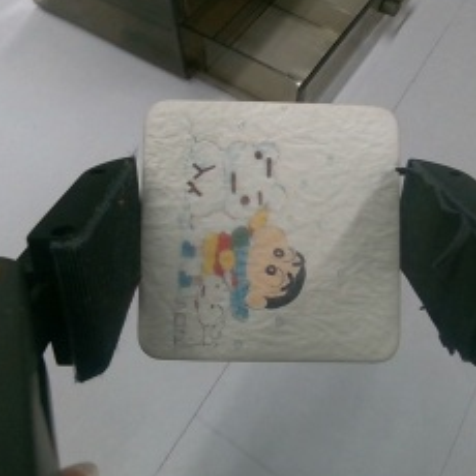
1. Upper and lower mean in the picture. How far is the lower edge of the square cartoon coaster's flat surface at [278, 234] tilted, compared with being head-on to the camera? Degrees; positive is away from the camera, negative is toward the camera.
-8
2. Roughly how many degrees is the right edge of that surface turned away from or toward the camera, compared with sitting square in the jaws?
2° away
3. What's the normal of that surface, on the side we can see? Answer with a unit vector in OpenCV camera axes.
[0.03, -0.12, -0.99]
